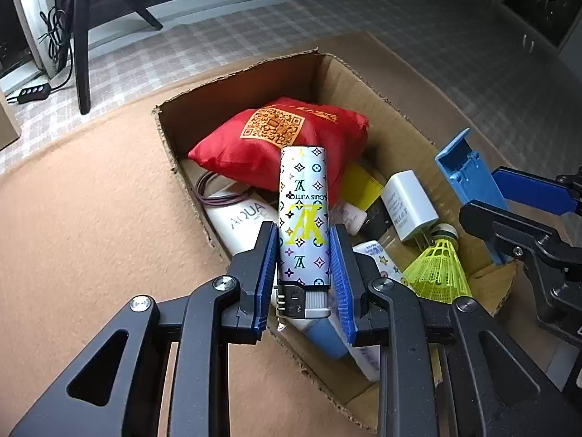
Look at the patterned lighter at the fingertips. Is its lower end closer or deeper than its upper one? Closer.
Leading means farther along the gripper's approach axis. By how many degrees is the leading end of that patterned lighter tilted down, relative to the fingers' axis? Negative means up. -49
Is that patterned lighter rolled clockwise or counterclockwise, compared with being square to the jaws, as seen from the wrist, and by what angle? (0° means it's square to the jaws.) 2° counterclockwise.
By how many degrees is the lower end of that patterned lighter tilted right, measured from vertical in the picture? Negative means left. 1
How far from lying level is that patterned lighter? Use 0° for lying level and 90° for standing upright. 10°.
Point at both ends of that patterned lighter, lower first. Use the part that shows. x=306, y=318 and x=301, y=146
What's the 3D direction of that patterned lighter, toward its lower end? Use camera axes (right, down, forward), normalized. x=0.01, y=0.98, z=-0.21
